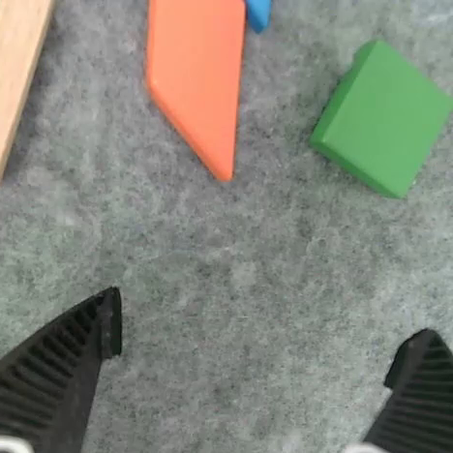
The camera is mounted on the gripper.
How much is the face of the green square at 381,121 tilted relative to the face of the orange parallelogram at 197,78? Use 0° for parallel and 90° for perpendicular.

2°

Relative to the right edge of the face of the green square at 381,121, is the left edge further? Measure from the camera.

no

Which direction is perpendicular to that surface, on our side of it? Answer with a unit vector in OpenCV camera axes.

[0.36, 0.13, -0.92]

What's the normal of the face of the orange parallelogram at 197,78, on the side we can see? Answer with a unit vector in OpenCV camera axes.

[0.39, 0.11, -0.92]

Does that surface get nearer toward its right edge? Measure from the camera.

no

